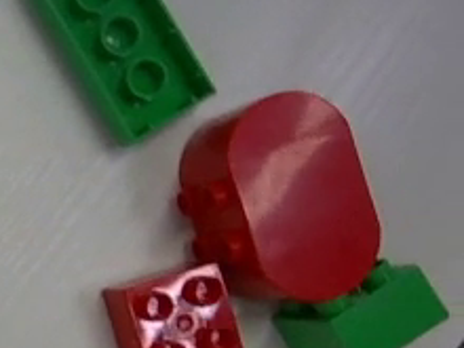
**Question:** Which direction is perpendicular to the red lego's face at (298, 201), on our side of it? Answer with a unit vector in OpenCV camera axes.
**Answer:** [0.46, -0.13, -0.88]

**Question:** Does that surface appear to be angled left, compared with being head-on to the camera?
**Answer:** No

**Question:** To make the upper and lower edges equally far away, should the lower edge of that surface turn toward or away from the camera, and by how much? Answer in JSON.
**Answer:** {"turn": "away", "degrees": 6}

